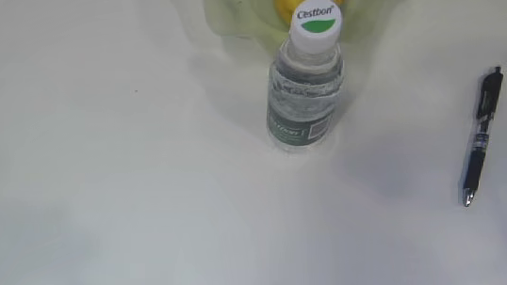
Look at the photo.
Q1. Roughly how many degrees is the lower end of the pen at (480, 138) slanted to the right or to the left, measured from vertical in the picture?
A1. 12° to the left

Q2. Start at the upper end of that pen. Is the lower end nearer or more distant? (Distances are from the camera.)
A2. nearer

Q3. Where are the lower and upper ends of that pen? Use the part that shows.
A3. (466, 206) and (495, 67)

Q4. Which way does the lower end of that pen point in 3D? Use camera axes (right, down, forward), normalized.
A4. x=-0.28, y=0.88, z=-0.38

